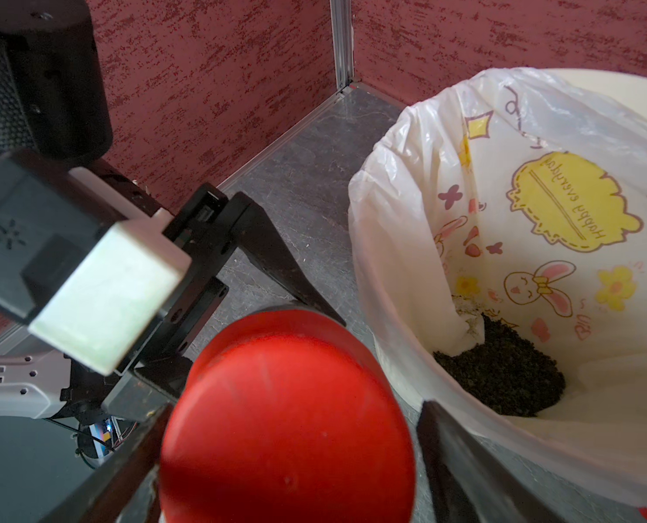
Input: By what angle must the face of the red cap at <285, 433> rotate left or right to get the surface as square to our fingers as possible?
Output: Turn it left by 3°
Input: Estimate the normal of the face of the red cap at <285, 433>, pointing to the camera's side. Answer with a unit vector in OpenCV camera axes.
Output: (0.14, 0.01, -0.99)
